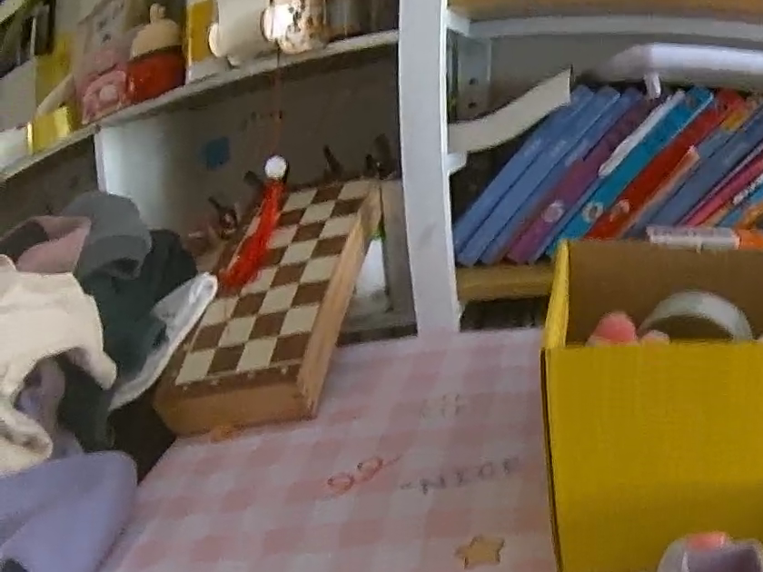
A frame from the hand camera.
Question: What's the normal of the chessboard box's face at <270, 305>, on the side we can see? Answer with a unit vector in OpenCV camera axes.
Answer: [-0.25, -0.75, -0.61]

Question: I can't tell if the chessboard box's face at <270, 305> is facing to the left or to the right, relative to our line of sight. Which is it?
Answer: Left

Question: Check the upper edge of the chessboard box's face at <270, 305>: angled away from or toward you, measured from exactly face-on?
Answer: Away

